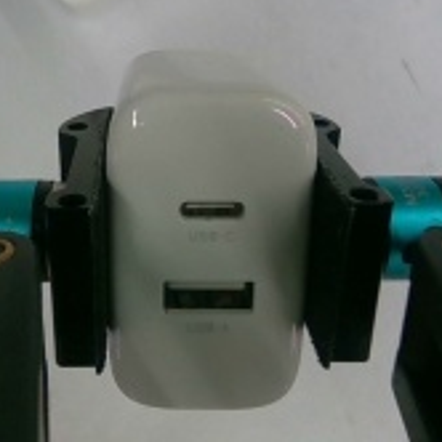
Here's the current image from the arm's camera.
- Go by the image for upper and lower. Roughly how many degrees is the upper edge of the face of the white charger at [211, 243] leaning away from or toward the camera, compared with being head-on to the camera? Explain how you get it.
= Normal (right, down, forward): (0.11, 0.40, -0.91)
Result: Toward by 26 degrees
